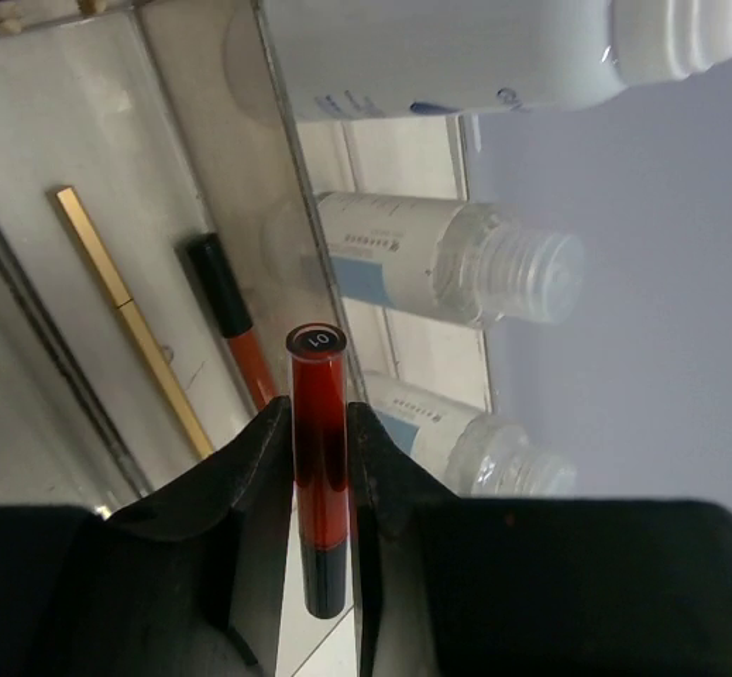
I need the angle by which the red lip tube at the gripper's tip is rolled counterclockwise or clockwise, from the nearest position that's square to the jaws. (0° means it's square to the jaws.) counterclockwise by 2 degrees
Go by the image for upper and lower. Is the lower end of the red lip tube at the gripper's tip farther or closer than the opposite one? farther
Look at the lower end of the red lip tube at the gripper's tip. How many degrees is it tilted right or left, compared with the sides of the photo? right by 4 degrees
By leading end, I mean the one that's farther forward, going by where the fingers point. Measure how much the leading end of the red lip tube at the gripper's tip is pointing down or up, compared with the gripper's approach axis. up by 69 degrees
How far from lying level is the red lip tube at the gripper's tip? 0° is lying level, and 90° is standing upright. 6 degrees
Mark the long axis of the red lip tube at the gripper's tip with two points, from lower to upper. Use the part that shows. (330, 618) and (311, 323)
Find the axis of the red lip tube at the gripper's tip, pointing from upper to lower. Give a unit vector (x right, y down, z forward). x=0.01, y=0.88, z=0.48
